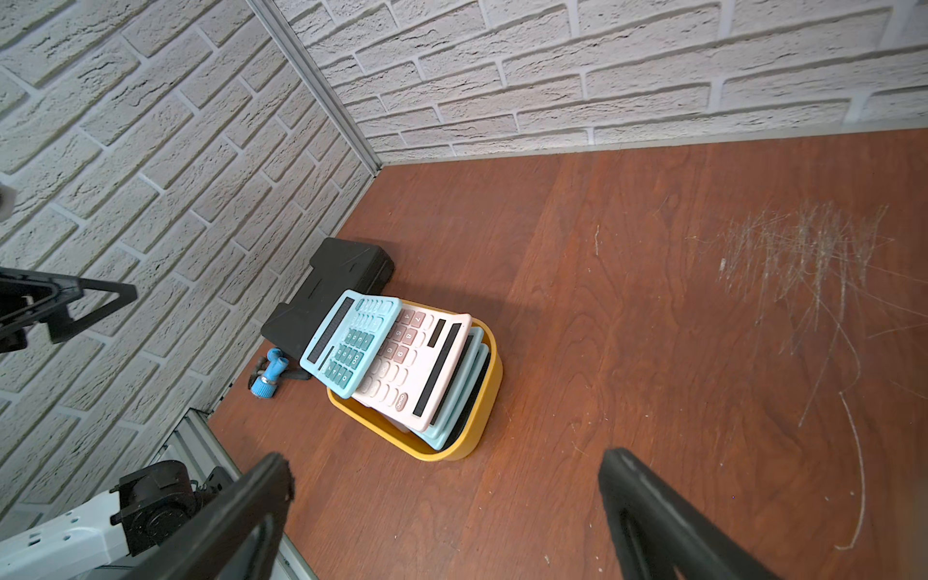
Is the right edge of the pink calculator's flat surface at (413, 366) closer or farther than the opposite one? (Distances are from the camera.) Closer
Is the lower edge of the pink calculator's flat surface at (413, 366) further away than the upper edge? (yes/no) No
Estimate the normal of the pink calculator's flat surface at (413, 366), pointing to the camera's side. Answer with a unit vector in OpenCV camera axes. x=-0.40, y=-0.56, z=-0.73
